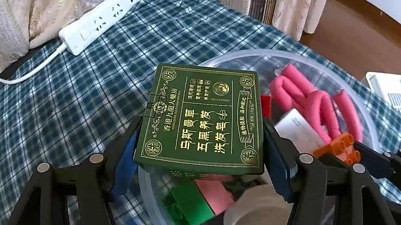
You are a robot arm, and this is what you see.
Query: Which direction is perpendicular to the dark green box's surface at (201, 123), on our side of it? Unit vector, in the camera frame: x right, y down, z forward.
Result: x=0.05, y=-0.43, z=-0.90
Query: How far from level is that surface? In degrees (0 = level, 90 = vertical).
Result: 7 deg.
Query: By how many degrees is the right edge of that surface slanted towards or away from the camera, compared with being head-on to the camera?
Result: Away from the camera by 3 deg.
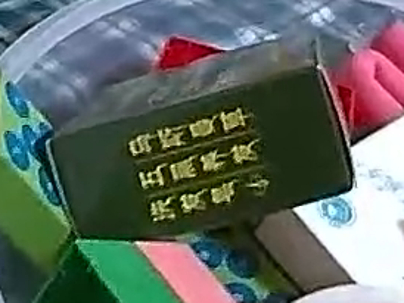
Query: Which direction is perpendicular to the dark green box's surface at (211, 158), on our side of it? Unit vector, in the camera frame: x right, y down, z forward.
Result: x=-0.09, y=0.25, z=-0.96
